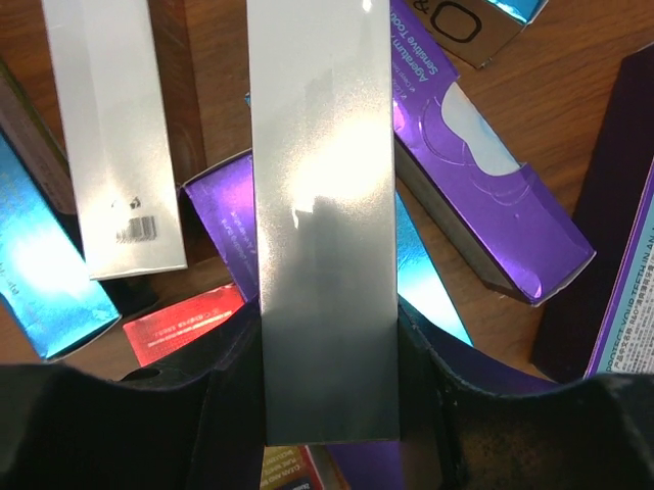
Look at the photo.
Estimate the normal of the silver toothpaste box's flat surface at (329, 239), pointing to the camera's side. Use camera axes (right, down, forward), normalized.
(0.00, 0.00, -1.00)
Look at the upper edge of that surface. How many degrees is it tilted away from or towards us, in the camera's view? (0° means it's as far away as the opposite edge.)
Away from us by 1 degree
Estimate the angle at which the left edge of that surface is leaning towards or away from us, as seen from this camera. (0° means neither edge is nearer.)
Towards us by 1 degree
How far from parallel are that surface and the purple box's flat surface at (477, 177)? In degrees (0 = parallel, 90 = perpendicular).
4 degrees
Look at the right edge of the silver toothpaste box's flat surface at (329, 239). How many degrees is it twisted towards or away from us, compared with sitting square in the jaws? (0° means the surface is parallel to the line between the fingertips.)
Away from us by 2 degrees
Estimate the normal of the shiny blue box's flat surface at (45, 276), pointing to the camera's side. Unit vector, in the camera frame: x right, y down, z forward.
(0.04, 0.05, -1.00)
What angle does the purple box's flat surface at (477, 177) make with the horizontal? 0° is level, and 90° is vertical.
5 degrees
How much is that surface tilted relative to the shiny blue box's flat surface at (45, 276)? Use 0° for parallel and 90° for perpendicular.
1 degree
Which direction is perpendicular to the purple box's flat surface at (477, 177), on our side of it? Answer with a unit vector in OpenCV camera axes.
(0.04, 0.07, -1.00)
